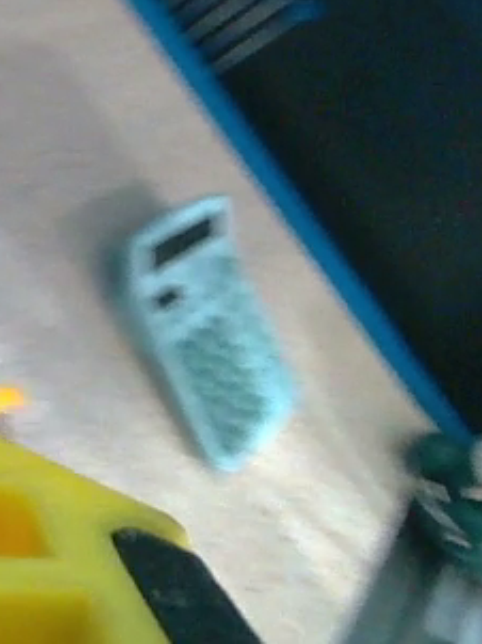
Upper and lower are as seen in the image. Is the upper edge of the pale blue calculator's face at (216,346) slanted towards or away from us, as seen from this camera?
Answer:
away
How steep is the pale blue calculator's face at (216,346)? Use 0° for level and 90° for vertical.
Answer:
9°
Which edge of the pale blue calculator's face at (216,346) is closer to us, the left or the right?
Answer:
left
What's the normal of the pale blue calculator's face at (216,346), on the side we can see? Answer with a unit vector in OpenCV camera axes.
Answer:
x=0.83, y=-0.21, z=-0.52
